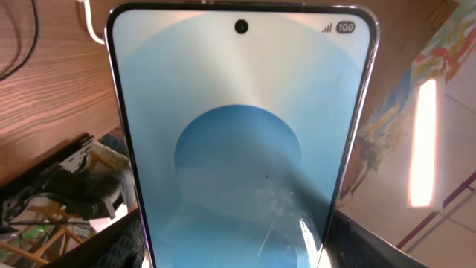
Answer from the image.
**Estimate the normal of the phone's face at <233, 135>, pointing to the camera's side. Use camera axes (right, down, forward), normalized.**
(-0.01, 0.40, -0.92)

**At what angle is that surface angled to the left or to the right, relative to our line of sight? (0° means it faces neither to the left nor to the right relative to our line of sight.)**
Left by 1 degree.

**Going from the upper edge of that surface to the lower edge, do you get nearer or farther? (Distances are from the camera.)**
Farther.

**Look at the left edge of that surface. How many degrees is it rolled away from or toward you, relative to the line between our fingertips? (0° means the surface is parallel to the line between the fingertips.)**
0 degrees.

